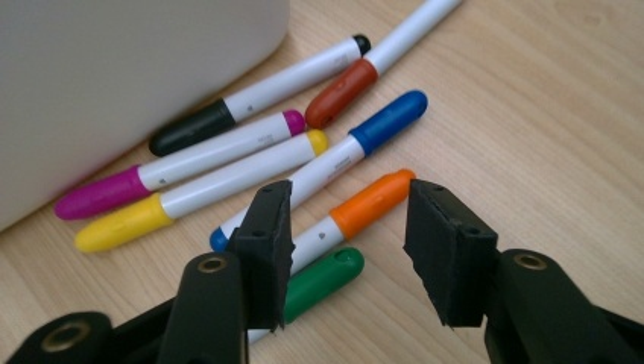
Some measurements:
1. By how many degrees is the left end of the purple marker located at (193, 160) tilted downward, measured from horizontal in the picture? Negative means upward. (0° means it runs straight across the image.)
22
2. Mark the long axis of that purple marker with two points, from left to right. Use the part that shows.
(56, 214) and (302, 117)
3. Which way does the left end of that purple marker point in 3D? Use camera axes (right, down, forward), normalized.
(-0.91, 0.39, -0.13)
